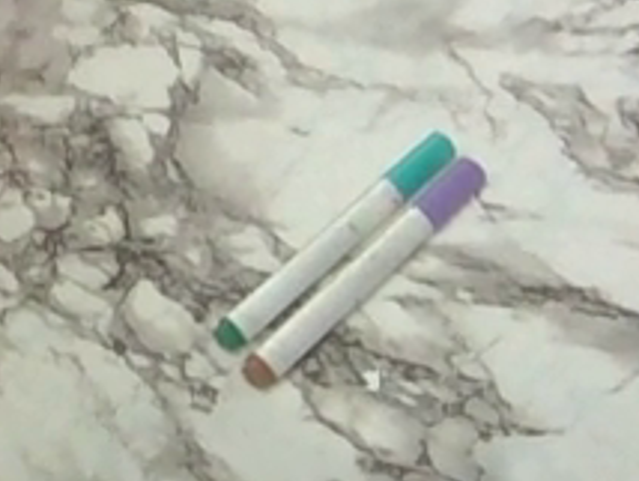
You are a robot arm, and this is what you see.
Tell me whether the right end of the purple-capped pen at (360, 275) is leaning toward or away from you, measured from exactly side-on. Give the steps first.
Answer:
Ends: right (479, 165); left (248, 380)
Axis, left to right (right, down, forward): (0.64, -0.65, 0.42)
Result: away
